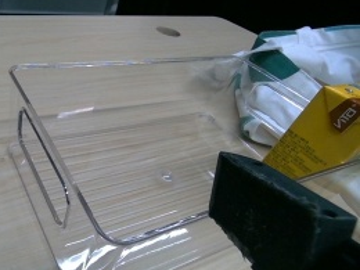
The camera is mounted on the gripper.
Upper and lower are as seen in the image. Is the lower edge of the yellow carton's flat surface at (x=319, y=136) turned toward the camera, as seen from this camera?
Nope
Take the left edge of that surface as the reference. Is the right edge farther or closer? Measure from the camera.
Closer
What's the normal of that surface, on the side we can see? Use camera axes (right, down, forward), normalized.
(-0.70, 0.27, -0.66)
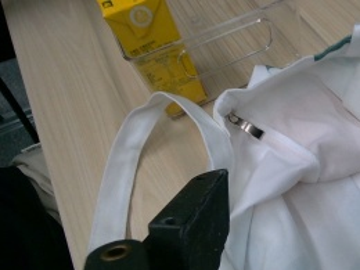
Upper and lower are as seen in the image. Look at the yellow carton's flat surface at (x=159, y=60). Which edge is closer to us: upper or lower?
Upper
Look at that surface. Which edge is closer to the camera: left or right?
Left
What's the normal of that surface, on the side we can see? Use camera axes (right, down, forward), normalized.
(0.33, 0.66, -0.68)
